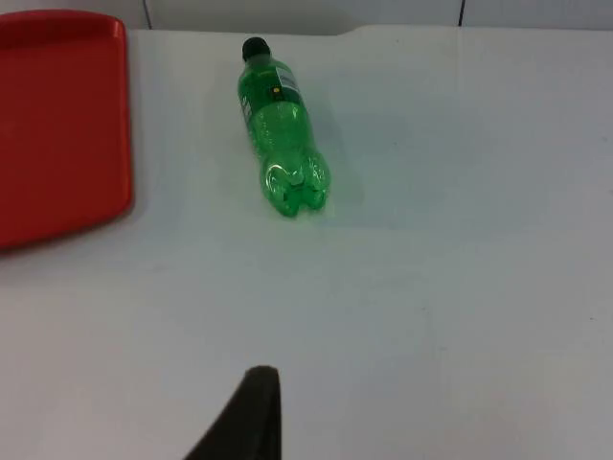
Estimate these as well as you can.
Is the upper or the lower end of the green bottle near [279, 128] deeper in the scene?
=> the upper end
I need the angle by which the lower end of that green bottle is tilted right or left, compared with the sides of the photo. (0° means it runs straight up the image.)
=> 17° right
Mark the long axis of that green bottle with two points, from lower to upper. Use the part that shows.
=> [304, 213] and [252, 37]
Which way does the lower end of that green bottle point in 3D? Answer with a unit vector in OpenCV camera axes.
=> [0.23, 0.79, -0.57]
